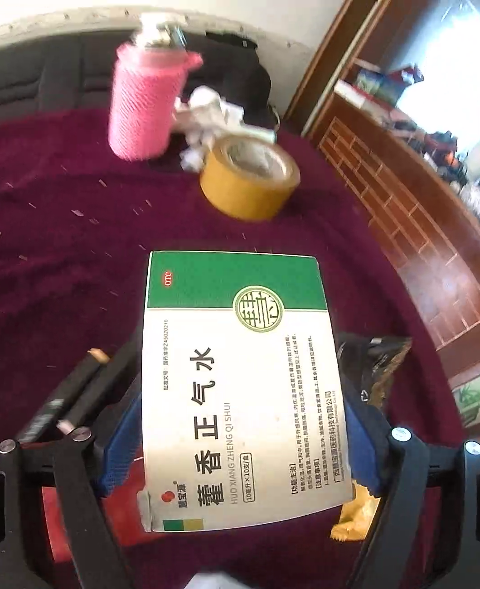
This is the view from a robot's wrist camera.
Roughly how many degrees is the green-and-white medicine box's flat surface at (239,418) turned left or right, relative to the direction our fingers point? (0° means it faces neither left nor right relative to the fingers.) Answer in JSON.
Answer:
{"direction": "right", "degrees": 12}
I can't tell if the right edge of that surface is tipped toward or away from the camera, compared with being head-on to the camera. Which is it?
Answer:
away
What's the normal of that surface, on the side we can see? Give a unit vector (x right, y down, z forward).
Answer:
[0.19, -0.40, -0.89]
